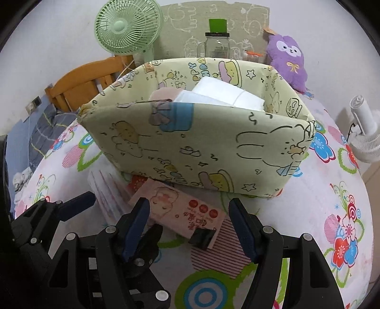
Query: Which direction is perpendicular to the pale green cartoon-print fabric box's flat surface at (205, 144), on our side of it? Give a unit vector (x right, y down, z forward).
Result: [-0.23, 0.75, -0.62]
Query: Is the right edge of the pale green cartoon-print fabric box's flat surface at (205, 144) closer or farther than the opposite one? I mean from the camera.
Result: Closer
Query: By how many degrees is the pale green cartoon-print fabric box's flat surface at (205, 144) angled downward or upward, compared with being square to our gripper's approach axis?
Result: Down by 39 degrees
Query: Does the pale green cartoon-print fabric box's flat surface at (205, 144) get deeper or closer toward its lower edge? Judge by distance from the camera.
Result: Deeper
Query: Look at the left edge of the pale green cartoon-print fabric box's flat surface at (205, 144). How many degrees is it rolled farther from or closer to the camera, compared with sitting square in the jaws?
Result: Farther by 13 degrees
